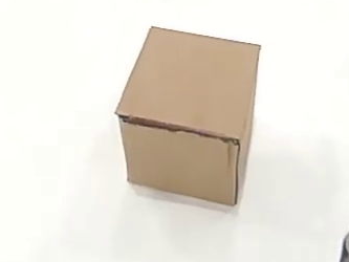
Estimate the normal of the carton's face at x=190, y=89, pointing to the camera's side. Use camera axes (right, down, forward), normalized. [-0.03, -0.54, -0.84]
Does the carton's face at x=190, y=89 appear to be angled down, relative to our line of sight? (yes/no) No
